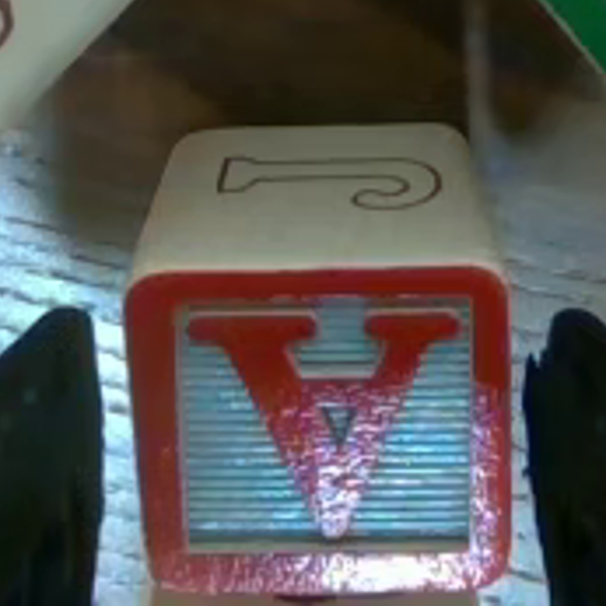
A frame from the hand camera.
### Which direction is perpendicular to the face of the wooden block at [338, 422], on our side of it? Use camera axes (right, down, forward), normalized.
[-0.02, 0.46, -0.89]

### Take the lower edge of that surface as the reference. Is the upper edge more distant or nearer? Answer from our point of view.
nearer

